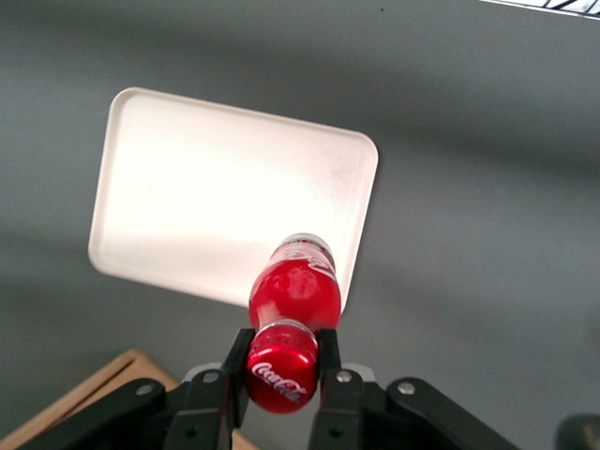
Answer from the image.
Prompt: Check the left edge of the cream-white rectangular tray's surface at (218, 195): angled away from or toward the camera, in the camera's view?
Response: Away.

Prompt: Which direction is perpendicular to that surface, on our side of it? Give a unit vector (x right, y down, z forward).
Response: x=-0.07, y=0.08, z=-0.99

